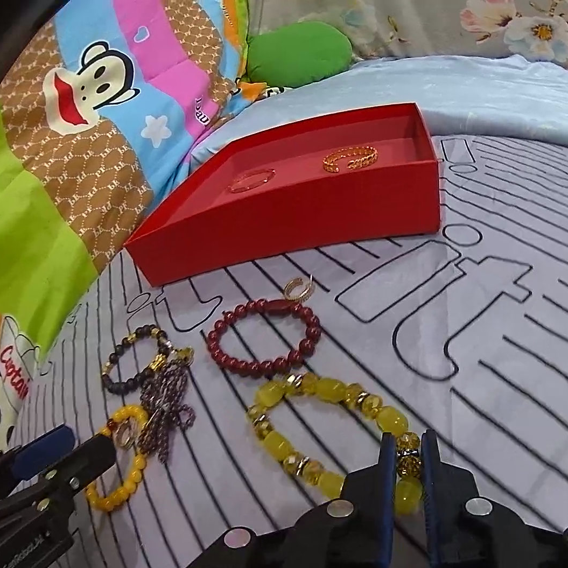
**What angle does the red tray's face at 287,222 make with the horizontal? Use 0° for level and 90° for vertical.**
88 deg

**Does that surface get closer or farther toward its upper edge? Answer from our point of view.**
closer

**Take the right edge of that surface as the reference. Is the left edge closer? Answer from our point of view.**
nope

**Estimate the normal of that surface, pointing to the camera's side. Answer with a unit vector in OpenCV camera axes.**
[-0.19, 0.68, -0.70]

